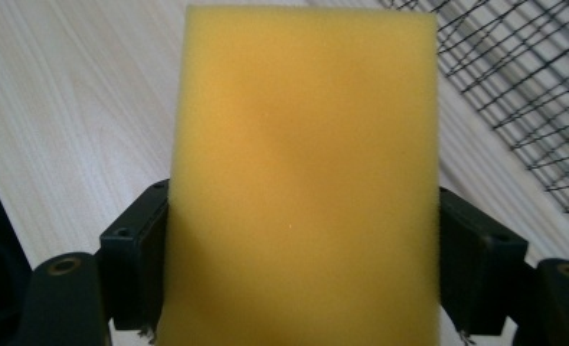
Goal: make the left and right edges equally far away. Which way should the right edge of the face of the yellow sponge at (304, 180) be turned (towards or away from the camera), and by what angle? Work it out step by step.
Normal (right, down, forward): x=0.05, y=-0.04, z=-1.00
Result: turn it towards the camera by 7°
